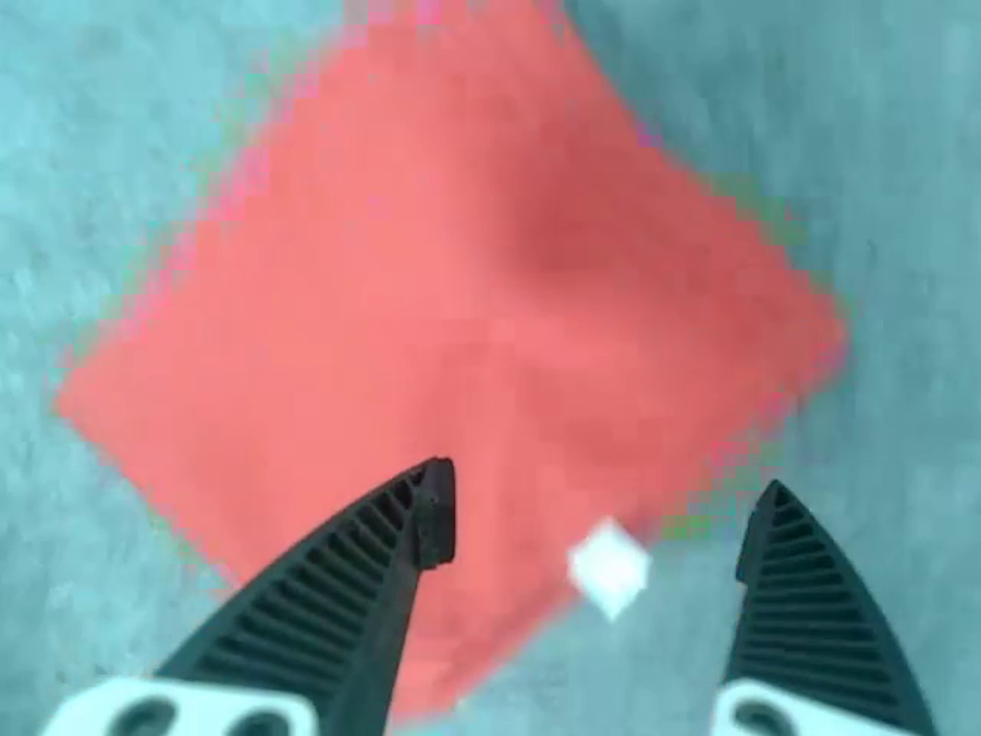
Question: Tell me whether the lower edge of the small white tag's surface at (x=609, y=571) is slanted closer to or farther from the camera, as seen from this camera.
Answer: farther

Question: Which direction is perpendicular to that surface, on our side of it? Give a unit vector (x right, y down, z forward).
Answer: x=-0.13, y=0.18, z=-0.97

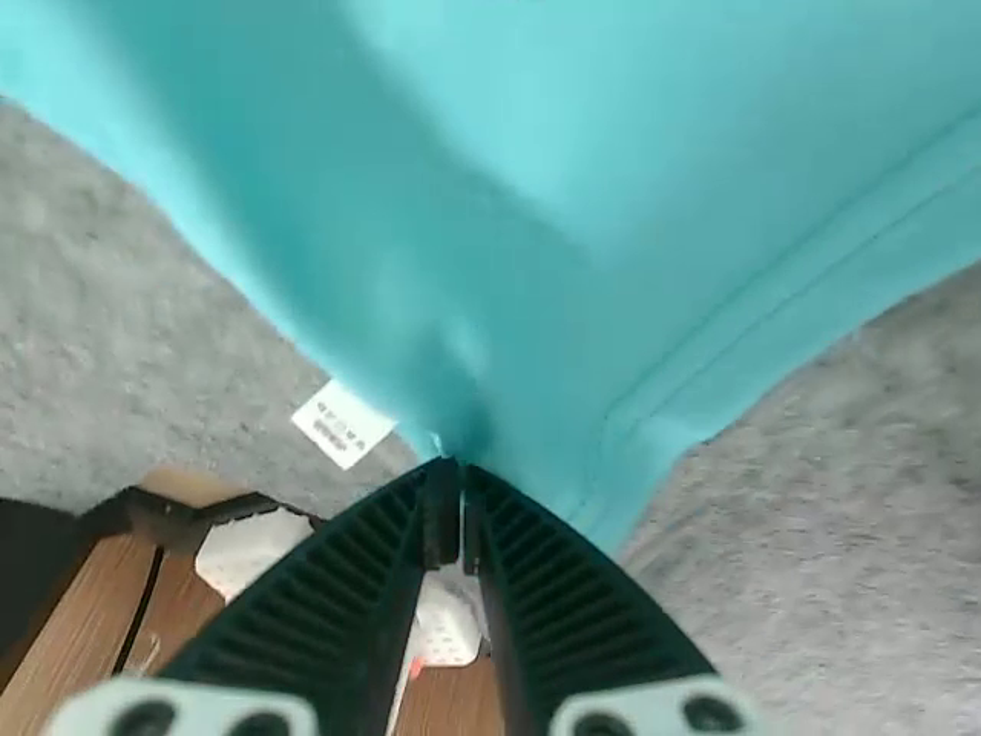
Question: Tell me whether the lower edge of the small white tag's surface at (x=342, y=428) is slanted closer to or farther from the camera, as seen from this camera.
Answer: farther

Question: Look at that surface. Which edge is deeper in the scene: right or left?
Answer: left

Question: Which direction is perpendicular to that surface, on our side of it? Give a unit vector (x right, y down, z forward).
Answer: x=-0.25, y=0.72, z=-0.65

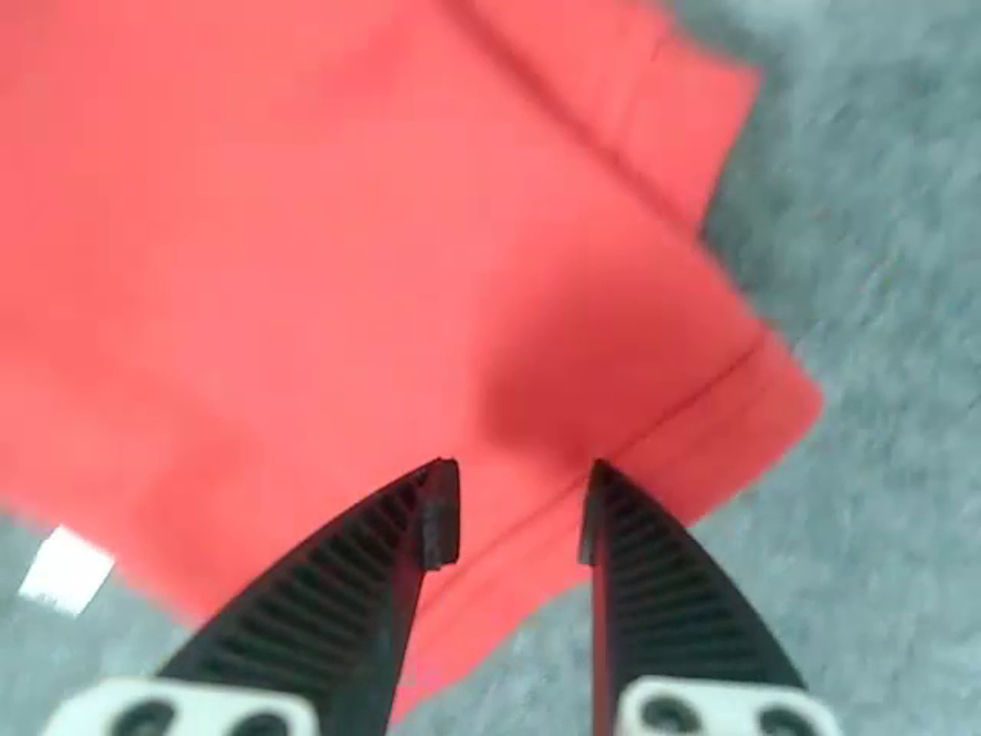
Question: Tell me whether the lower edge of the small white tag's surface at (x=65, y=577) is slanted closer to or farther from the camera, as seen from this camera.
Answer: farther

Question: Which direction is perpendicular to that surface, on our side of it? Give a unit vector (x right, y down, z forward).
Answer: x=-0.01, y=0.38, z=-0.92

